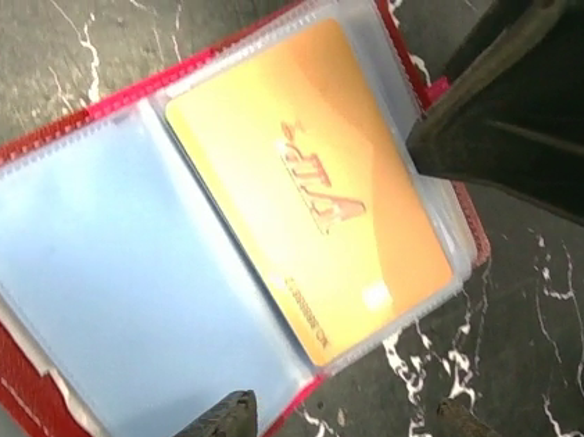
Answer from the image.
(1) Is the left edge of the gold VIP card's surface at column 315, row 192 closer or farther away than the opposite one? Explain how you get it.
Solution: Normal (right, down, forward): x=0.30, y=0.01, z=-0.95
Result: closer
